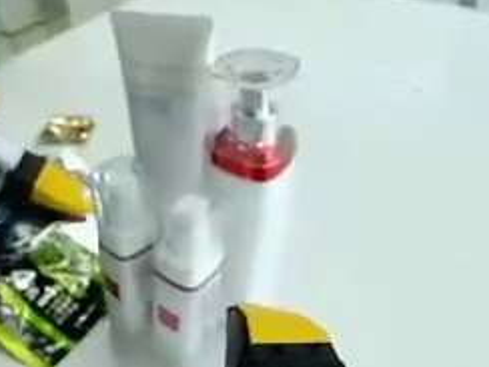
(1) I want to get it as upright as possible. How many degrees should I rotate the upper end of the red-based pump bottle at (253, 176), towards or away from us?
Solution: turn it towards us by 11 deg
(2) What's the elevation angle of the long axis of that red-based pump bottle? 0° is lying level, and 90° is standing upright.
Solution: 79 deg
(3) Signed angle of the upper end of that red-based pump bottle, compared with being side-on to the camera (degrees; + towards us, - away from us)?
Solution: 27
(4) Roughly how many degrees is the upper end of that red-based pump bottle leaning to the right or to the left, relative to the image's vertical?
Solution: 0 deg
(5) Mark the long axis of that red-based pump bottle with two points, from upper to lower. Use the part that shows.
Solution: (246, 48) and (244, 304)
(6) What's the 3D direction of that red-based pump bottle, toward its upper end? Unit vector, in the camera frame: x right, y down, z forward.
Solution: [-0.02, -0.90, -0.43]
